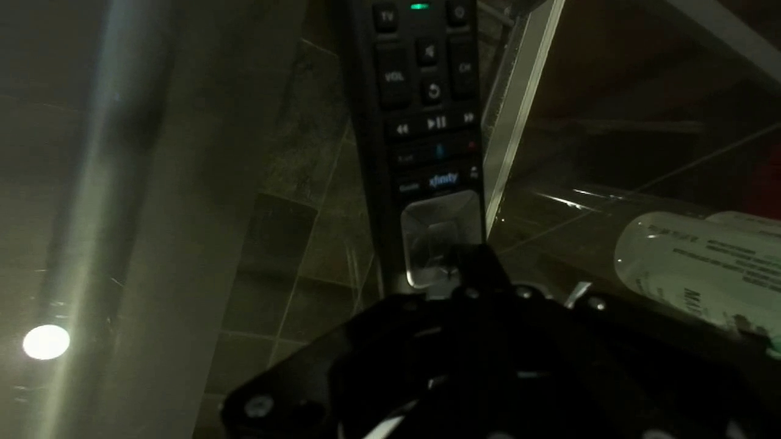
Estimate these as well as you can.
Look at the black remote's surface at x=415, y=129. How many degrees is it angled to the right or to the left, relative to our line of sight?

to the right by 23°

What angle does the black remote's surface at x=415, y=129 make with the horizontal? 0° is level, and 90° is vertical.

3°

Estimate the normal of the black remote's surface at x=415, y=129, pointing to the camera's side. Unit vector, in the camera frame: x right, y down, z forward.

(0.35, 0.22, -0.91)

